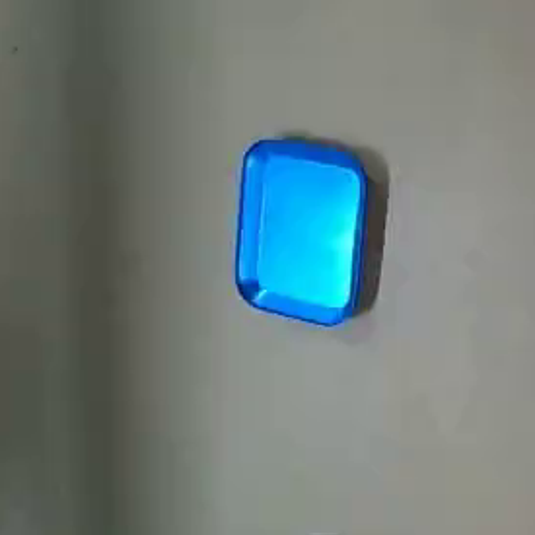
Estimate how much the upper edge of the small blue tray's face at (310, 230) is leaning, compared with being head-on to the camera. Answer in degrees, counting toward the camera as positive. 3
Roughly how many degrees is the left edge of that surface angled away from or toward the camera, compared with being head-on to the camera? Away by 37 degrees.
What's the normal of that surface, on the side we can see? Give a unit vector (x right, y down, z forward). (-0.64, 0.09, -0.77)
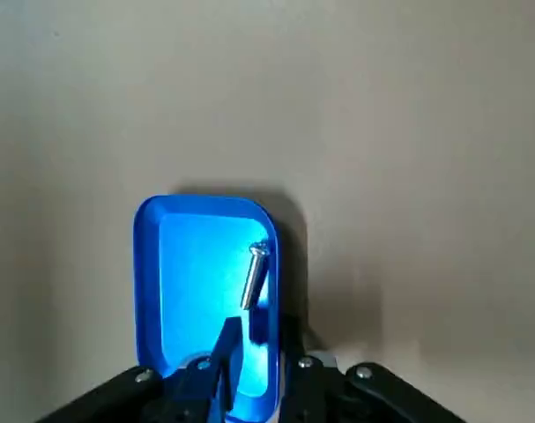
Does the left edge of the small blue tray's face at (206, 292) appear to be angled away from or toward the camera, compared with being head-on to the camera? Away.
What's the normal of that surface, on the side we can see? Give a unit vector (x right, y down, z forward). (-0.47, 0.04, -0.88)
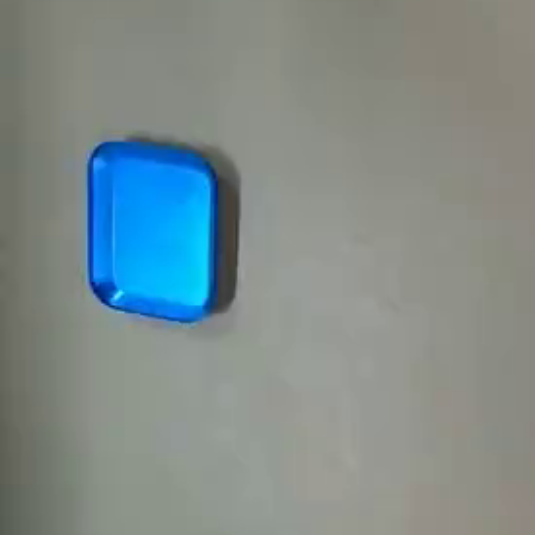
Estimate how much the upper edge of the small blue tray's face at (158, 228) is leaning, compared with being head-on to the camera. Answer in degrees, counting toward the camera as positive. 2
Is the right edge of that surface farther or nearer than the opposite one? Nearer.
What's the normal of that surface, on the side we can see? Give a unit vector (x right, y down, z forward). (-0.55, 0.06, -0.83)
